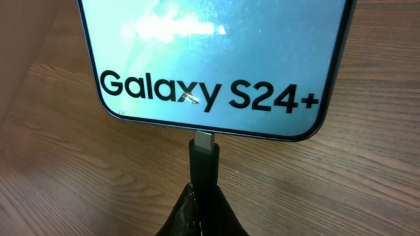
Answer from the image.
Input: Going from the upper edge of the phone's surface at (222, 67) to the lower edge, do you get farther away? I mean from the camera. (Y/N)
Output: Y
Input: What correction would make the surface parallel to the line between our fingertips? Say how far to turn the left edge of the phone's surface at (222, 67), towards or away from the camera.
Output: Turn it towards the camera by 10°
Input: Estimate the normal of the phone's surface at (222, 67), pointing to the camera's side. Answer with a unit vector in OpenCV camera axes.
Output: x=-0.18, y=0.38, z=-0.91
